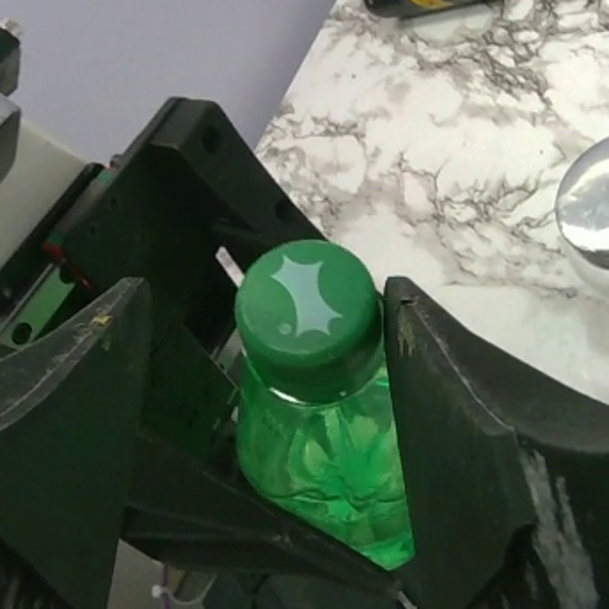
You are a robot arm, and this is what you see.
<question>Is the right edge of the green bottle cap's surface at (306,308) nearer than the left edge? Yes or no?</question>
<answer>yes</answer>
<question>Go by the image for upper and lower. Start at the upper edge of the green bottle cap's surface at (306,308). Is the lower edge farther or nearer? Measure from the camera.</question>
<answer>nearer</answer>
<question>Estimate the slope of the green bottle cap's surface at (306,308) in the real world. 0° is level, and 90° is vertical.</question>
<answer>35 deg</answer>
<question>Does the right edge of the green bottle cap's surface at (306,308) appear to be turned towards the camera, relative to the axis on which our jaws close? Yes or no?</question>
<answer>yes</answer>
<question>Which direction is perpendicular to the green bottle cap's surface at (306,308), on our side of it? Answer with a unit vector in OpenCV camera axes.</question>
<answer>(-0.22, -0.45, -0.87)</answer>
